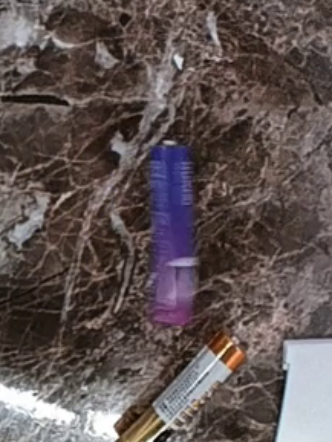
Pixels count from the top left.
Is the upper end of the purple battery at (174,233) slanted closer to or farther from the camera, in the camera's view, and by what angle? Closer to the camera by 6°
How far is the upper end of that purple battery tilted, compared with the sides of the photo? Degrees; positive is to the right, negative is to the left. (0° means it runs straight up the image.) -1
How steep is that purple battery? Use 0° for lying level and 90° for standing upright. 1°
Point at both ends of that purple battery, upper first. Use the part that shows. (169,142) and (173,324)
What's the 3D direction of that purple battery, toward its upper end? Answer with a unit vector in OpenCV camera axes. x=-0.02, y=-1.00, z=-0.08
